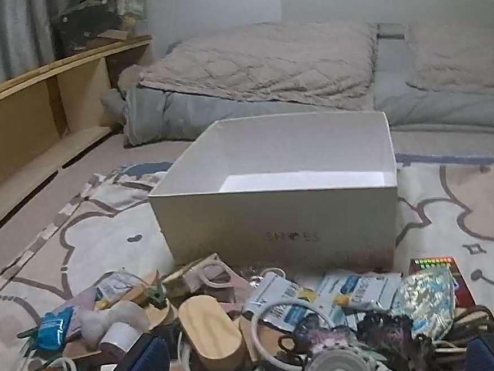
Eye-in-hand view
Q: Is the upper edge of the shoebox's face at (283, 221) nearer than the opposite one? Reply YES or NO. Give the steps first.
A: Normal (right, down, forward): [-0.26, 0.50, -0.82]
Result: YES
